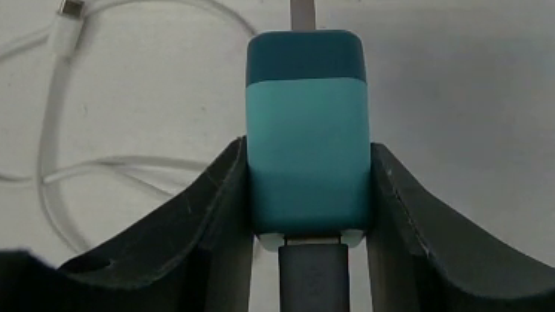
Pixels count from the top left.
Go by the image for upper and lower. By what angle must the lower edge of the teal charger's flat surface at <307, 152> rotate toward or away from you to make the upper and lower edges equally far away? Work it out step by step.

Normal (right, down, forward): (-0.07, -0.06, -1.00)
Result: Turn it away from me by 4°.

